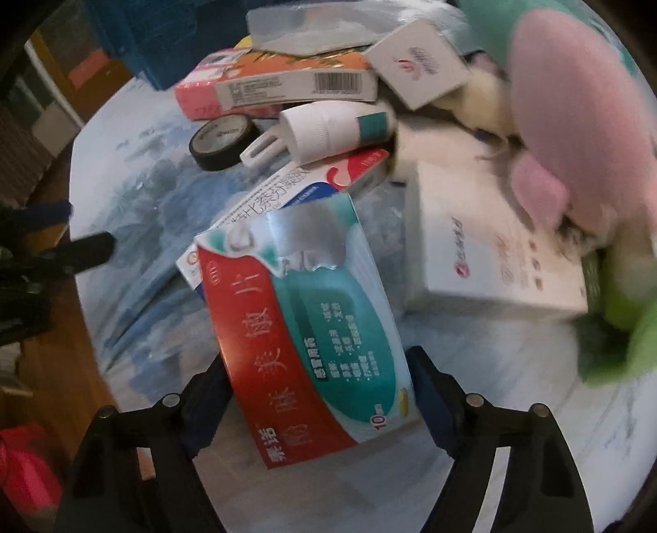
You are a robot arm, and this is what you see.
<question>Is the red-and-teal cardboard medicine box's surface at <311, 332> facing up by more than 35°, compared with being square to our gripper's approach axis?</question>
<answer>no</answer>
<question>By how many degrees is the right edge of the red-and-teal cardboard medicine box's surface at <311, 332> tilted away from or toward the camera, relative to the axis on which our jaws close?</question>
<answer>3° away</answer>
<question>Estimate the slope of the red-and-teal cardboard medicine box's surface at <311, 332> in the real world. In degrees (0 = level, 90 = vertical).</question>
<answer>10°</answer>
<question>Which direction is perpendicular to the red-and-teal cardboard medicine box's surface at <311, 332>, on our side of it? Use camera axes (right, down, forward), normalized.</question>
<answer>x=0.08, y=-0.26, z=-0.96</answer>
